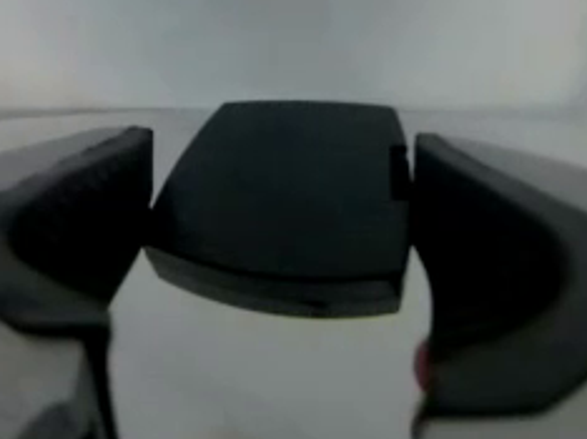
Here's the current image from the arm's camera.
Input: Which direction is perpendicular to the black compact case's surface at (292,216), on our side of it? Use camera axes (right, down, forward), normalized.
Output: (0.02, -0.52, -0.86)
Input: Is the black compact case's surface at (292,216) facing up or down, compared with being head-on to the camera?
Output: Up
